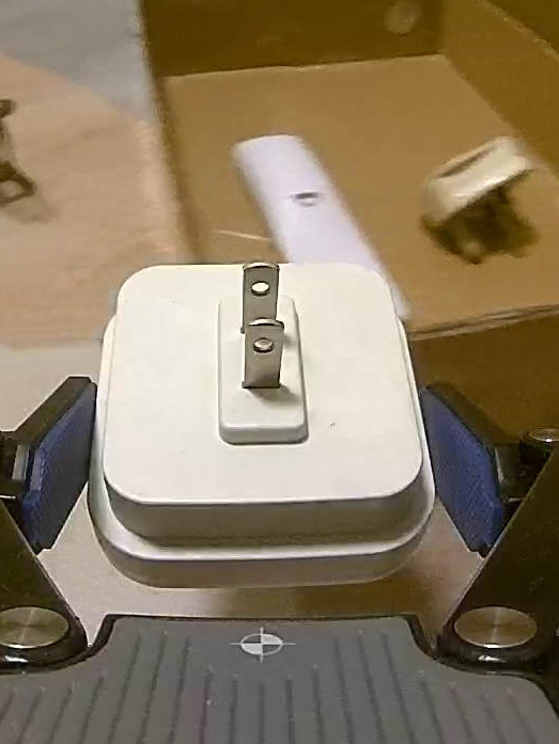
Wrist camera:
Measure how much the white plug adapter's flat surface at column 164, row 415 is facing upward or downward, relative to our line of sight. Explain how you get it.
Normal (right, down, forward): (0.02, -0.58, -0.81)
Result: 33 degrees up.
